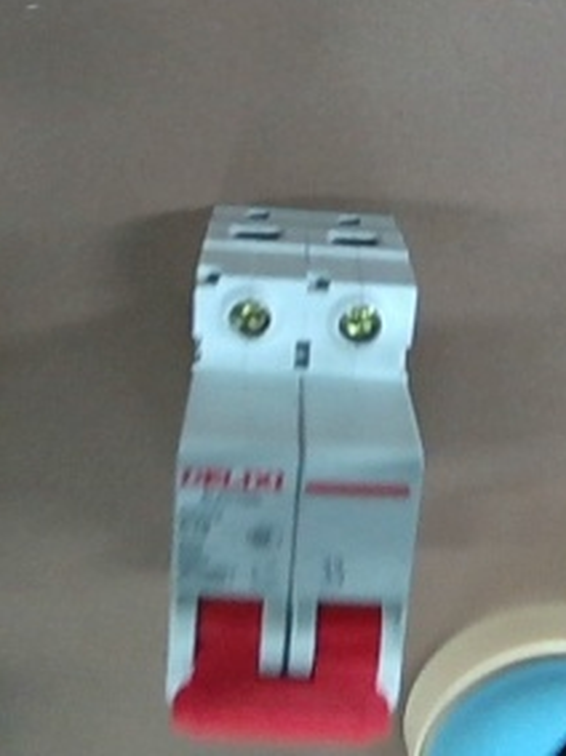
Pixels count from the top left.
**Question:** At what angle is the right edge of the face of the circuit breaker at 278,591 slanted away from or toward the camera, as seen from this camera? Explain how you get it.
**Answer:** Normal (right, down, forward): (0.01, 0.28, -0.96)
Result: 1° away

